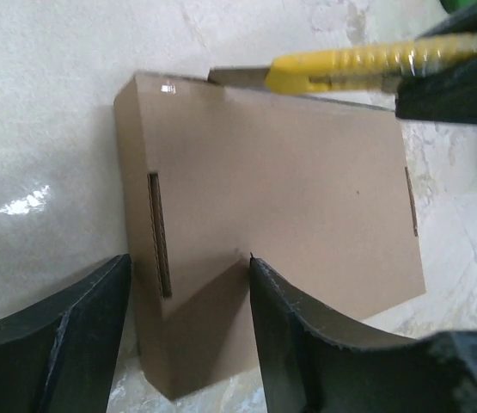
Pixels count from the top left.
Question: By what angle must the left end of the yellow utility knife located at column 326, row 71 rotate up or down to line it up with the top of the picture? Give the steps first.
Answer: Ends: left column 208, row 83; right column 476, row 56
Result: turn it 6° up

